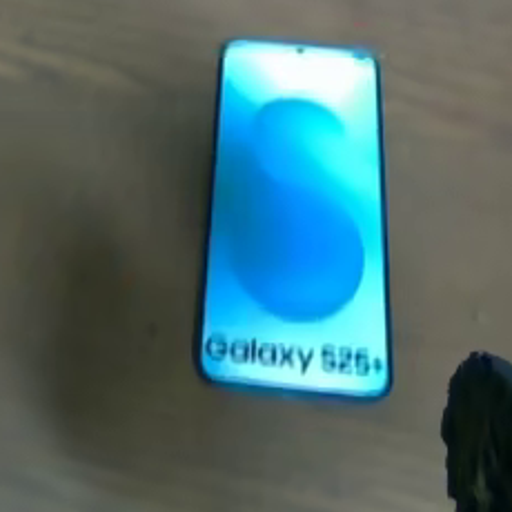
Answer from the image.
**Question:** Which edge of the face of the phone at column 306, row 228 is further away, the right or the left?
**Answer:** The right edge.

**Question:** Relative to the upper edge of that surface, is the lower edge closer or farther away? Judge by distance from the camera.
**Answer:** Closer.

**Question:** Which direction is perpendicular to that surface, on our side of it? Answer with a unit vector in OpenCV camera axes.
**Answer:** x=0.14, y=-0.32, z=-0.94

